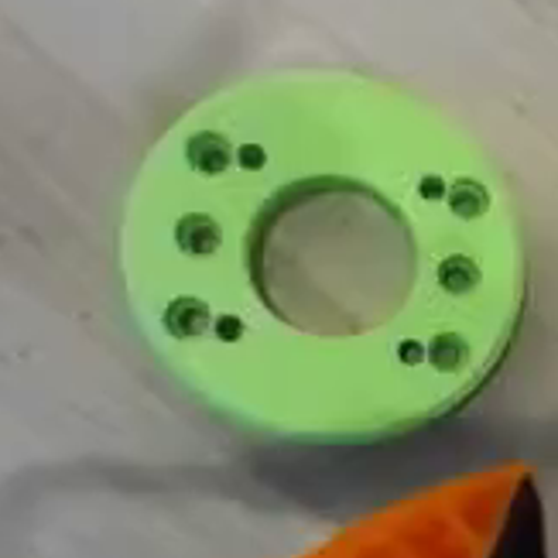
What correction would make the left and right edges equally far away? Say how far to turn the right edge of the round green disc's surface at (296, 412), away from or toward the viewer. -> turn it away from the viewer by 4°
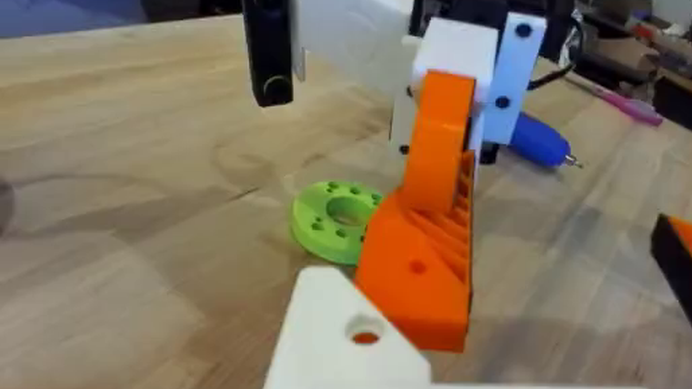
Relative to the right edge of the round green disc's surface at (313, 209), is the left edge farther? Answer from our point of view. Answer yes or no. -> no
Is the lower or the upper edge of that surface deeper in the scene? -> upper
